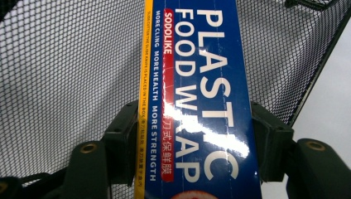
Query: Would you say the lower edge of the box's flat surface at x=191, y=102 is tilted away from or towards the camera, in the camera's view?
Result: Towards the camera.
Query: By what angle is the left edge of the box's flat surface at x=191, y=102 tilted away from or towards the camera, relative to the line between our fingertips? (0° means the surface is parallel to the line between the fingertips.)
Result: Away from the camera by 2°.
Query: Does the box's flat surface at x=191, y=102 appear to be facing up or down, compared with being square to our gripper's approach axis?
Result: Up.
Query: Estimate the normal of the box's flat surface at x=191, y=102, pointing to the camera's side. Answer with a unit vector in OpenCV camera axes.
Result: [-0.02, -0.29, -0.96]
